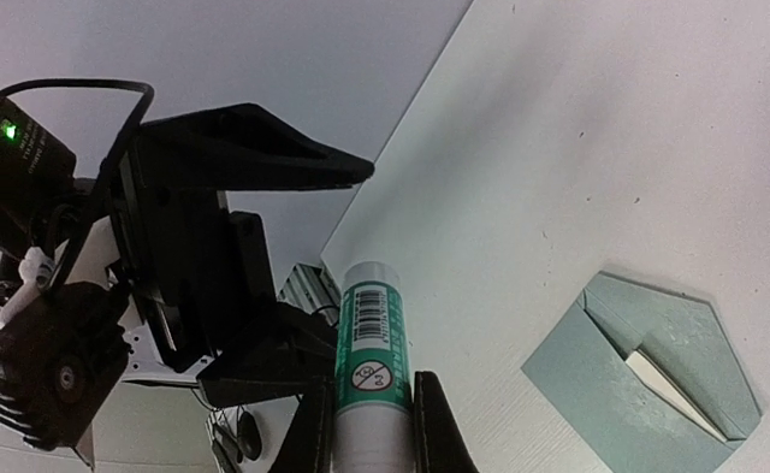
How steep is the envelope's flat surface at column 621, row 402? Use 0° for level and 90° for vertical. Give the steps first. Normal (right, down, forward): [-0.72, -0.20, -0.66]
Up: [-0.73, -0.20, -0.66]
Result: 0°
